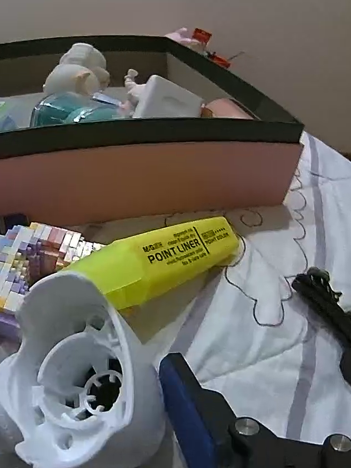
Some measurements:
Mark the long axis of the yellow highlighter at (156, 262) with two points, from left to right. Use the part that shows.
(76, 291) and (235, 233)
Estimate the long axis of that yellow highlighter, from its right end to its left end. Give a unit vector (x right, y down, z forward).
(-0.63, 0.18, -0.76)
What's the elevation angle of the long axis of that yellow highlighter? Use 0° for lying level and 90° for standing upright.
15°.
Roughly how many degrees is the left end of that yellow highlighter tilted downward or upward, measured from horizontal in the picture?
20° down.
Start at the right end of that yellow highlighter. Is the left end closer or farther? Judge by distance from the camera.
Closer.
